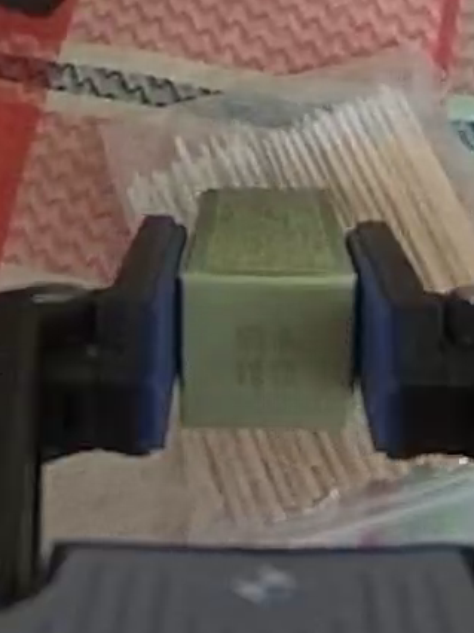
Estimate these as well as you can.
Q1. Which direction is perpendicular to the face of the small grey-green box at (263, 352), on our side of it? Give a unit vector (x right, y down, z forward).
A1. [-0.04, 0.50, -0.86]

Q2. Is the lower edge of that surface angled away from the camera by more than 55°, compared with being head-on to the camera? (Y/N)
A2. N

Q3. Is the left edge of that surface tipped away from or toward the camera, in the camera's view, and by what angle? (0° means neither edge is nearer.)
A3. 1° away

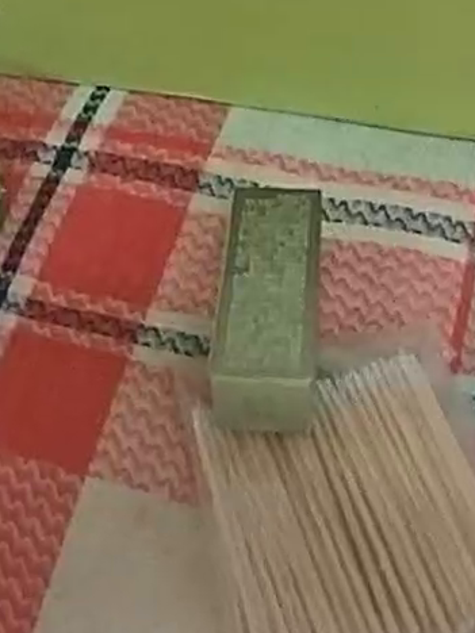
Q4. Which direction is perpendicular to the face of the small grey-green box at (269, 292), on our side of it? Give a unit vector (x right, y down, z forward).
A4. [-0.09, -0.62, -0.78]

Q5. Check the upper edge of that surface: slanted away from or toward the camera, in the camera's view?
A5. Away

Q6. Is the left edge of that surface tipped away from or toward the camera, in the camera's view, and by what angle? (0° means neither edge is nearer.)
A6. 5° away

